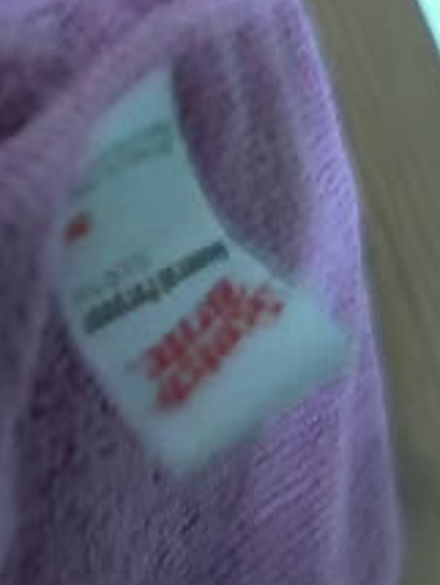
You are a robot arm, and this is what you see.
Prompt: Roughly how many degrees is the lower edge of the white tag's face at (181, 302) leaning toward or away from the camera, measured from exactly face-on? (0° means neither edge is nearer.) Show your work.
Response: Normal (right, down, forward): (0.66, -0.10, -0.74)
Result: 7 degrees toward the camera

